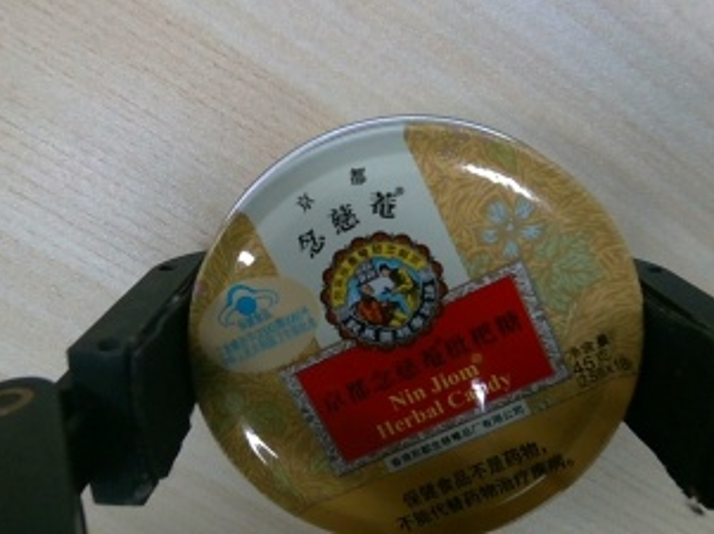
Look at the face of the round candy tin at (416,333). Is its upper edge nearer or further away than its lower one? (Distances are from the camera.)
nearer
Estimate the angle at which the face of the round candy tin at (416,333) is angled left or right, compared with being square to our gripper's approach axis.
0 degrees
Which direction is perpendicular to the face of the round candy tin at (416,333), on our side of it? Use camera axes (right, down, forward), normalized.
[0.02, 0.25, -0.97]
